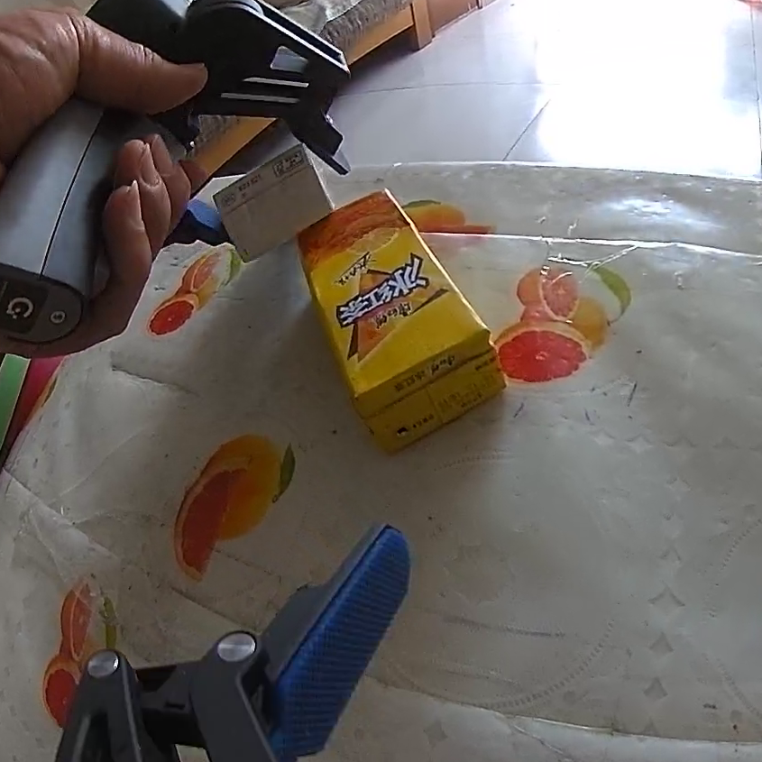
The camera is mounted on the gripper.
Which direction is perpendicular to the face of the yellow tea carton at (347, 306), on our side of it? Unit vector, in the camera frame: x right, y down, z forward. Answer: [-0.35, -0.64, -0.69]
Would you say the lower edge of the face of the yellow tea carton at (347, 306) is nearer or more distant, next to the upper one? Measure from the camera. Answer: nearer
